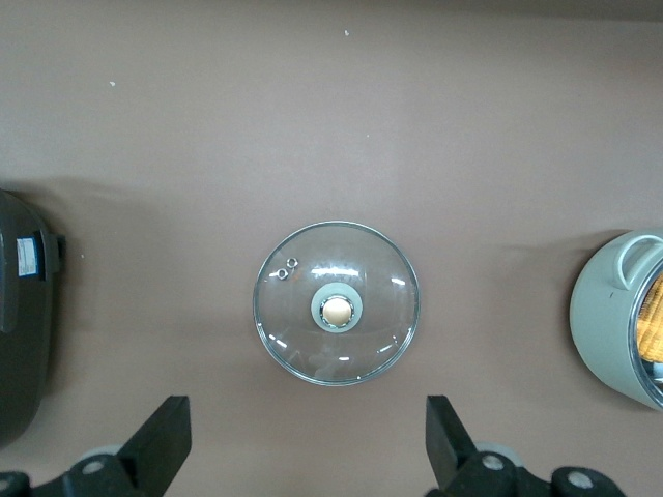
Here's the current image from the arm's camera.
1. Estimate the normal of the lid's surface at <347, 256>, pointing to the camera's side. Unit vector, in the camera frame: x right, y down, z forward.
[0.02, 0.04, -1.00]
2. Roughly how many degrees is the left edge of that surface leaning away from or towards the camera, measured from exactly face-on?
3 degrees towards
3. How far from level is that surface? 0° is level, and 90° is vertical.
0 degrees
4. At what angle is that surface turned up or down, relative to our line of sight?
4 degrees down
